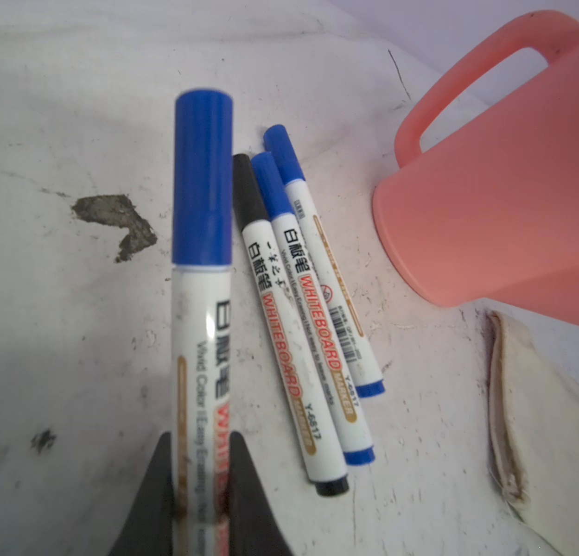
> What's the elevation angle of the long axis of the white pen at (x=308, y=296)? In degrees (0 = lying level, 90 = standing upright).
1 deg
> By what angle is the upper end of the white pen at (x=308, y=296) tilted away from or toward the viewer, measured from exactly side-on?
11 deg away
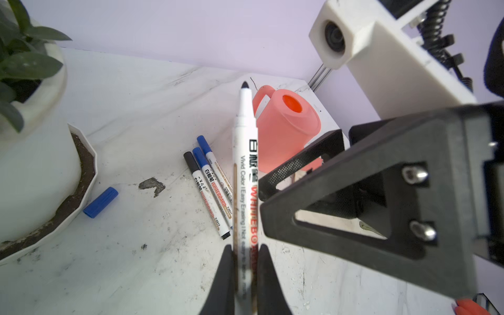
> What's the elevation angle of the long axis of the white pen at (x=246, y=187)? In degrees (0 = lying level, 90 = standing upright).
27 deg
